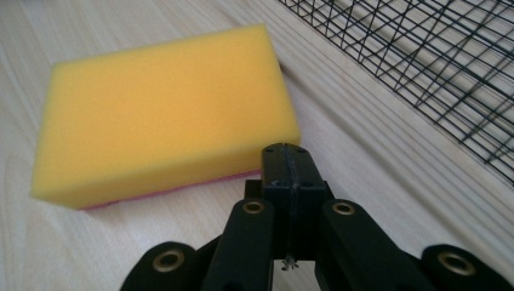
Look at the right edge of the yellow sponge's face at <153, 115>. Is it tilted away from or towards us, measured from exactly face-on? towards
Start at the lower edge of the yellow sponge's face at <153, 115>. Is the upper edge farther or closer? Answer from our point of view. farther
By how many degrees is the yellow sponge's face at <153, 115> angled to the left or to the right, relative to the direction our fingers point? 6° left
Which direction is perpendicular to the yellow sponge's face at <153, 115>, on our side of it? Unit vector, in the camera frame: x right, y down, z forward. (-0.07, -0.43, -0.90)
